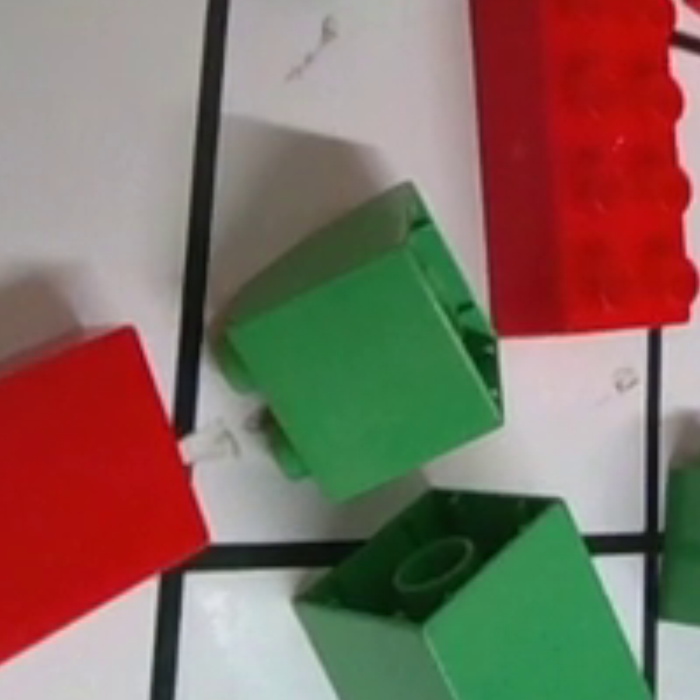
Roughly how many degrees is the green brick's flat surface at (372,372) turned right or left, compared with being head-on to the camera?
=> 5 deg left
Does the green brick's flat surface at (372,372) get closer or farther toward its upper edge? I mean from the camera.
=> closer
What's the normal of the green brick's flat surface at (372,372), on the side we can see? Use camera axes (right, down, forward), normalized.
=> [-0.10, 0.40, -0.91]
